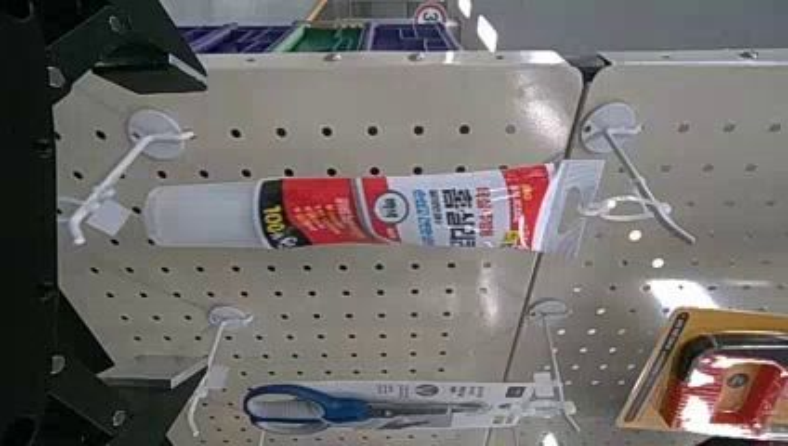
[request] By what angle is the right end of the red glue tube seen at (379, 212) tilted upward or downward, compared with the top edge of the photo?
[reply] up by 1 deg
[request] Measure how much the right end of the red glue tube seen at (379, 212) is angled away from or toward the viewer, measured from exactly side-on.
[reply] toward by 3 deg
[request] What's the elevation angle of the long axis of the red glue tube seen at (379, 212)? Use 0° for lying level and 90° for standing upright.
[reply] 0 deg
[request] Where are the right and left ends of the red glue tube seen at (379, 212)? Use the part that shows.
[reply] (603, 206) and (145, 218)
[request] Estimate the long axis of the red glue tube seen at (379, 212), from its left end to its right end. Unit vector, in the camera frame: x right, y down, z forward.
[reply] [1.00, -0.03, -0.01]
